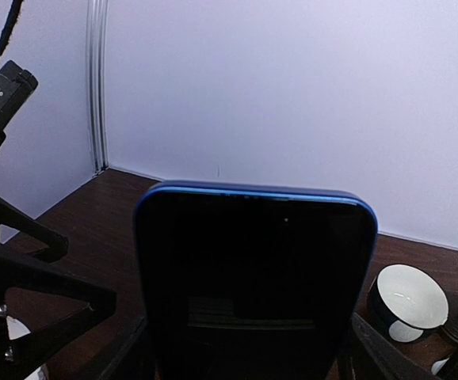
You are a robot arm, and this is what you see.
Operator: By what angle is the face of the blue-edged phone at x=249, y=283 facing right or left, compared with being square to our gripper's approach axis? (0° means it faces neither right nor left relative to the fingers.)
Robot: 0 deg
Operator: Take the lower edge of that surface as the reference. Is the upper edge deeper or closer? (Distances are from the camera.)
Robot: Closer
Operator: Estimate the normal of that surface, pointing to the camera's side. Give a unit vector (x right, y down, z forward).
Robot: [-0.05, 0.24, -0.97]
